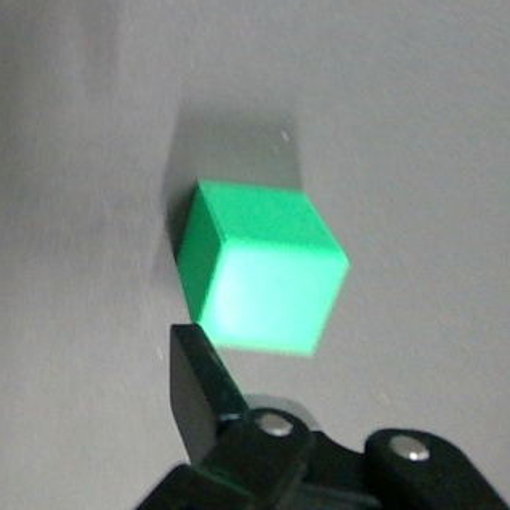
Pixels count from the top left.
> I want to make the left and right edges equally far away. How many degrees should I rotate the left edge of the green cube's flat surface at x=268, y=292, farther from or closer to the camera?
turn it 19° farther from the camera
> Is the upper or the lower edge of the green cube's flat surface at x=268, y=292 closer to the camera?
upper
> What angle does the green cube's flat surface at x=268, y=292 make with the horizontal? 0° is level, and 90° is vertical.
5°
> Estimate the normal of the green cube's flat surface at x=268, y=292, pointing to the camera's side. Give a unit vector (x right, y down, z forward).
(0.25, 0.52, -0.82)
